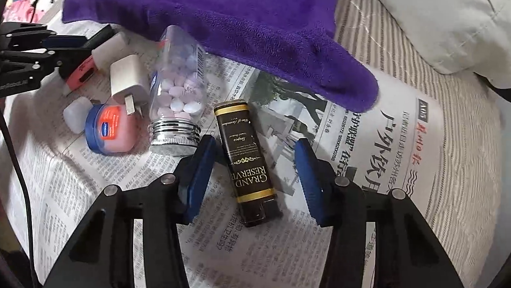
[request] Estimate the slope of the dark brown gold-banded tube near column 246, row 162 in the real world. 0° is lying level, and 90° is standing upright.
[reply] 1°.
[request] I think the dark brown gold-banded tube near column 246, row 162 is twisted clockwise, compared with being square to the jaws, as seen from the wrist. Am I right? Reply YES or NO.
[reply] NO
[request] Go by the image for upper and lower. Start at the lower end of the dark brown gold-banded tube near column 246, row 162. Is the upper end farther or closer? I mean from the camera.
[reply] Farther.
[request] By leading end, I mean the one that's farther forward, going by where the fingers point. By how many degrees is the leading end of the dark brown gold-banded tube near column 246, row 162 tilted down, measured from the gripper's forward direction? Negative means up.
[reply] -46
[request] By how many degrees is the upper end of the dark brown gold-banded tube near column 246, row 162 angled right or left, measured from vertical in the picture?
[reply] 15° left.
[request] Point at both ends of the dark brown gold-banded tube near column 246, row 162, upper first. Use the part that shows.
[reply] column 231, row 100 and column 263, row 223
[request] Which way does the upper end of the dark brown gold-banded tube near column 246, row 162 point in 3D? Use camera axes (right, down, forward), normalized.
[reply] (-0.26, -0.94, 0.23)
